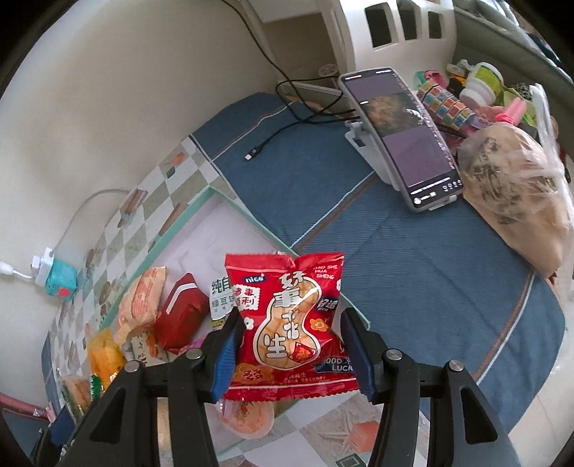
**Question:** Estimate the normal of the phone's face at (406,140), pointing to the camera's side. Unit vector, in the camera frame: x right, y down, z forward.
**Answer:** x=-0.15, y=-0.01, z=-0.99

